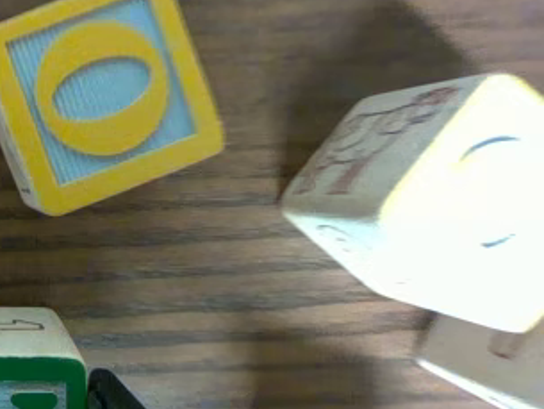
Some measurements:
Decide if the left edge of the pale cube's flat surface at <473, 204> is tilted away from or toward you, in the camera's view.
toward
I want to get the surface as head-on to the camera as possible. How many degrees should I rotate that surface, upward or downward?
turn it 4° up
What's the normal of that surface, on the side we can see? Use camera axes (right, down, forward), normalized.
x=0.46, y=0.05, z=-0.89
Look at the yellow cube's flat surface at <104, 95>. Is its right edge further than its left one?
yes
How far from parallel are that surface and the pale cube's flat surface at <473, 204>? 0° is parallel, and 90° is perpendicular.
1°
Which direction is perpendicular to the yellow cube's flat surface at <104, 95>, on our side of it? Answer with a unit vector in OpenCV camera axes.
x=0.48, y=0.04, z=-0.88
